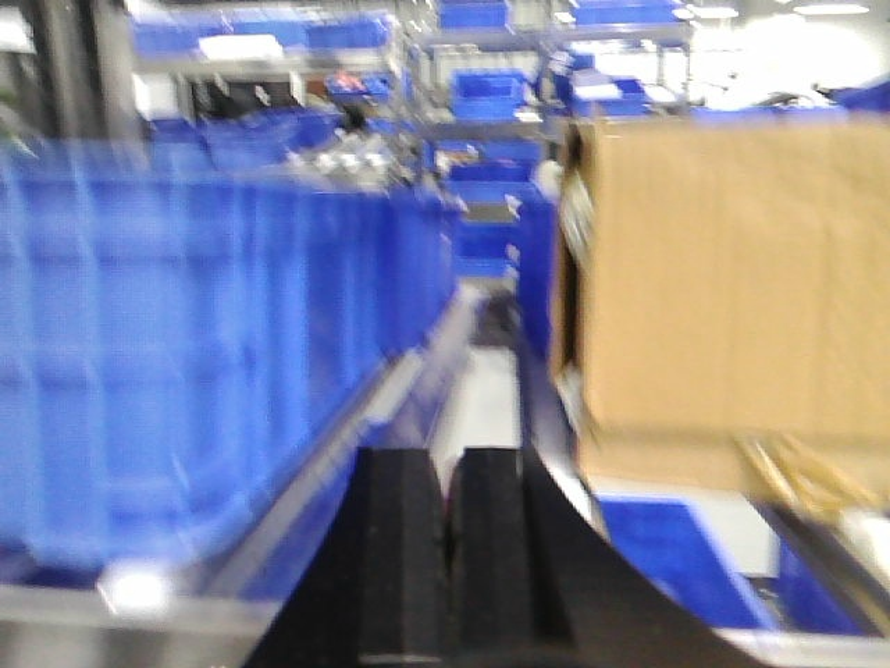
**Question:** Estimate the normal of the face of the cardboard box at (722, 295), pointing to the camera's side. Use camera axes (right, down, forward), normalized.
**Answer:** (-0.21, 0.15, -0.97)

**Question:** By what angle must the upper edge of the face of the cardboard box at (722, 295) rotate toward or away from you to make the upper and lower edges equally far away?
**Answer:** turn it away from me by 5 degrees

